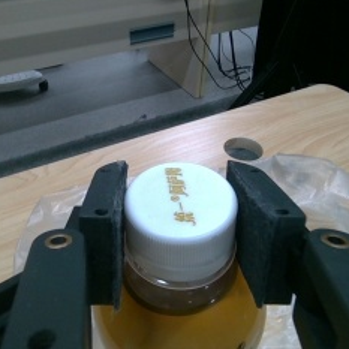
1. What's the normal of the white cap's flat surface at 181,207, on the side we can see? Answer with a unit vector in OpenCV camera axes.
(0.05, -0.81, -0.58)
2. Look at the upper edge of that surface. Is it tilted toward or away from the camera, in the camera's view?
away
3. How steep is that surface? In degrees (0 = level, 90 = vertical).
6 deg
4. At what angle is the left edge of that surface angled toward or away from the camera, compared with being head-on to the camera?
6 deg toward
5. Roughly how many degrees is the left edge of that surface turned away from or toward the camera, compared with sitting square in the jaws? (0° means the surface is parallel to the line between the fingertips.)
0 deg
